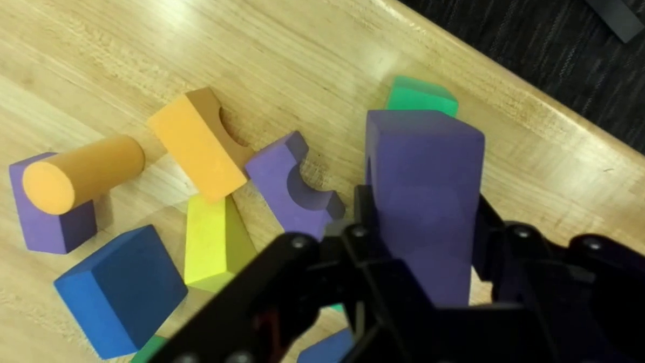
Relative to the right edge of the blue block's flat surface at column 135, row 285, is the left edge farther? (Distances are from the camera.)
nope
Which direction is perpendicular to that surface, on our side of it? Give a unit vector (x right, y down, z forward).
x=0.91, y=-0.30, z=-0.30
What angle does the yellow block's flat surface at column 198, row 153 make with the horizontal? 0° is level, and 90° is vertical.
2 deg
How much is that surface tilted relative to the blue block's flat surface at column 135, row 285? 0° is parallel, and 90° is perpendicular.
89 deg
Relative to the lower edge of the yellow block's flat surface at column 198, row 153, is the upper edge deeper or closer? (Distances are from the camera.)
closer
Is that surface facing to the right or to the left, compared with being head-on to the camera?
left
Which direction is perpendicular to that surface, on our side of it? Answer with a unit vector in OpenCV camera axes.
x=-0.19, y=0.30, z=-0.93
